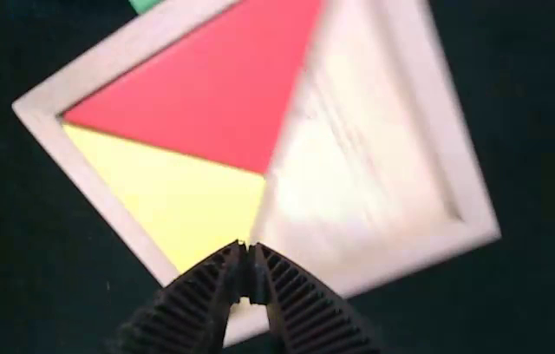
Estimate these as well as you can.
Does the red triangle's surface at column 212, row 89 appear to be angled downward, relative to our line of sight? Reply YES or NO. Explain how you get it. Normal (right, down, forward): (0.02, 0.40, -0.92)
Result: YES
